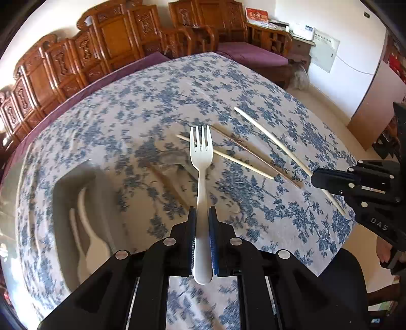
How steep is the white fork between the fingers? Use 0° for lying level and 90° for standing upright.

11 deg

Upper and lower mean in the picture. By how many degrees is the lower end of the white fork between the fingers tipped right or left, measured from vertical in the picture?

1 deg right

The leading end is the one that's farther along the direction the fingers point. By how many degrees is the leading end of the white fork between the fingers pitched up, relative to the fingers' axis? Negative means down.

34

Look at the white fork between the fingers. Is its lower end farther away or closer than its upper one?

closer

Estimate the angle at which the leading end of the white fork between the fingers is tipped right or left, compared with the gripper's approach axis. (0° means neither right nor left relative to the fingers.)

1 deg left

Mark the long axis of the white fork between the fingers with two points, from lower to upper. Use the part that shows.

(203, 284) and (201, 125)

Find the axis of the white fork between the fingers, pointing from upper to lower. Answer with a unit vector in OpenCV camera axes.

(0.02, 0.72, -0.69)

